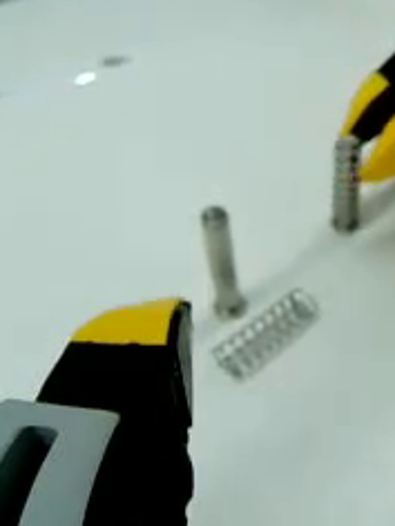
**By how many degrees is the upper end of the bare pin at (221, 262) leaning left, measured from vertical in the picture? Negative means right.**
9

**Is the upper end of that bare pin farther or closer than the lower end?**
Closer

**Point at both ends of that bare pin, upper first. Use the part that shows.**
(213, 205) and (231, 319)

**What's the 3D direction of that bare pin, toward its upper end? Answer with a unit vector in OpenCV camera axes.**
(-0.13, -0.71, -0.69)

